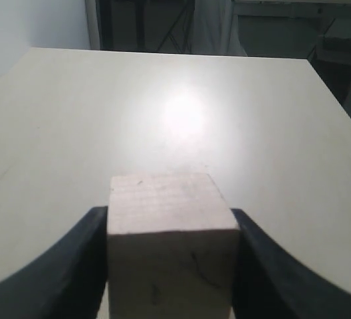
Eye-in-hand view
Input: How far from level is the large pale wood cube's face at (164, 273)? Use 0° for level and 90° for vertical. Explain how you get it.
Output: Normal (right, down, forward): [0.14, 0.39, -0.91]
Up: [0.05, -0.77, -0.63]
Result: 74 degrees
